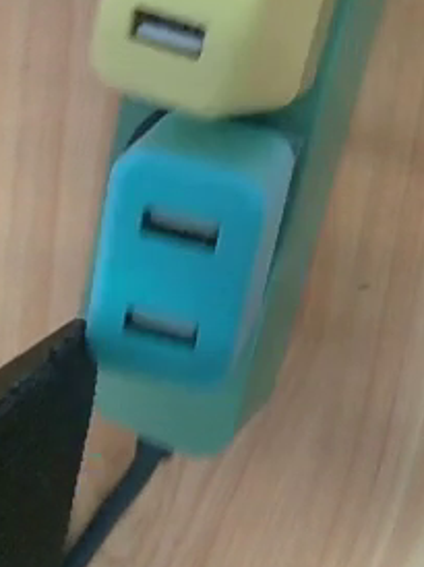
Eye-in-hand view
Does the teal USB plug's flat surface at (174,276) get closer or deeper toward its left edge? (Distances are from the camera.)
Deeper
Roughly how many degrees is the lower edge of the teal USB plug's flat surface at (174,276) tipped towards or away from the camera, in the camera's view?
19° away
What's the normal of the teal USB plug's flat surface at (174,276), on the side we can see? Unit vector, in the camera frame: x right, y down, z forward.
x=-0.22, y=0.32, z=-0.92
